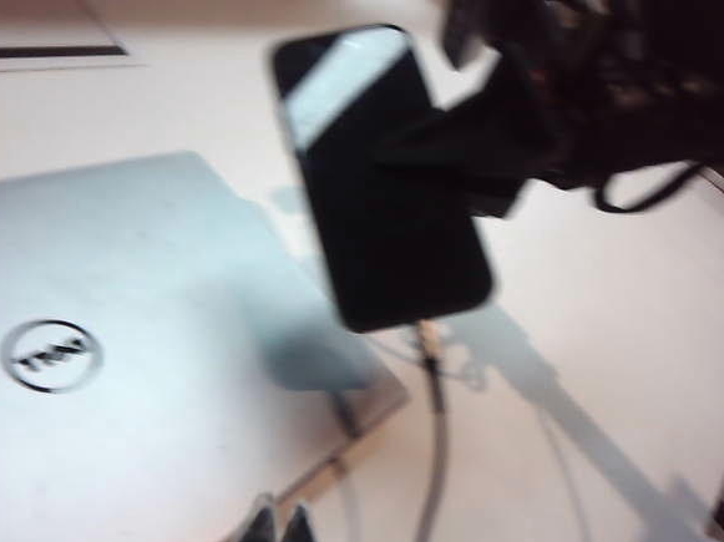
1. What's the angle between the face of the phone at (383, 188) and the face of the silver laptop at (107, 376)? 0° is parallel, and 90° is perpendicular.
37 degrees
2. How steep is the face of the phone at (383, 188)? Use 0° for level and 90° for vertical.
38 degrees
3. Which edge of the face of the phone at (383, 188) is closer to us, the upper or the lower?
lower
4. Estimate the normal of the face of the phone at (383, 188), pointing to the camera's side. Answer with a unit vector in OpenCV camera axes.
(0.07, -0.26, -0.96)
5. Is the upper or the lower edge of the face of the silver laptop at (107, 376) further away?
upper
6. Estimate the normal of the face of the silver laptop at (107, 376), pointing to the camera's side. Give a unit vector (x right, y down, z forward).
(0.44, -0.65, -0.62)
